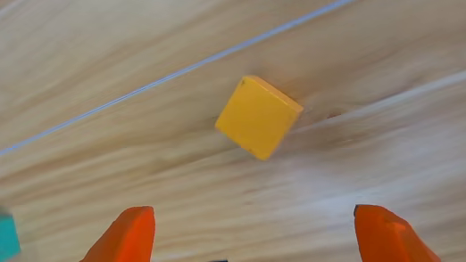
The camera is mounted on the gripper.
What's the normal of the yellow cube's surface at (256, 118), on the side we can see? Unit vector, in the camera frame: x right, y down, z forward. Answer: (-0.28, 0.11, -0.95)
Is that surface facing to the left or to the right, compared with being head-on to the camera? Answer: To the left.
